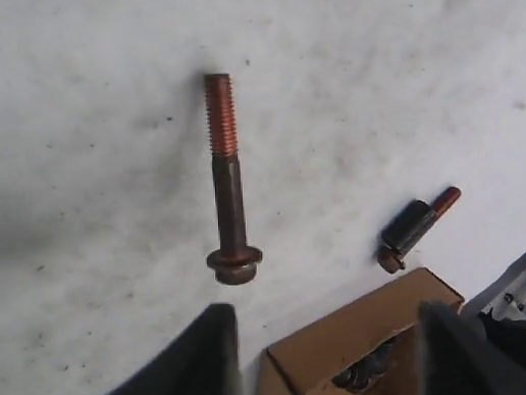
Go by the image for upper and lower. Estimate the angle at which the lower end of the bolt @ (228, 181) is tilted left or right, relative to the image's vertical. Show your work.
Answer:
Ends: lower (237, 284); upper (218, 74)
Result: 5° right
